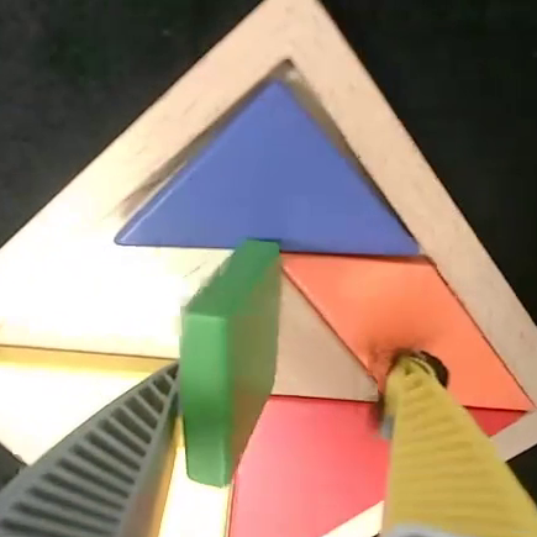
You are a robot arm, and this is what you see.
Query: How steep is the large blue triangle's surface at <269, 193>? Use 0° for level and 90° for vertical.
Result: 1°
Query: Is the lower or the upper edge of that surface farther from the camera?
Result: the lower edge
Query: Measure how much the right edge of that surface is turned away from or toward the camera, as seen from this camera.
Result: away from the camera by 2°
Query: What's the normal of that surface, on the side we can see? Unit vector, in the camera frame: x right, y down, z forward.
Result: [0.04, 0.38, -0.92]
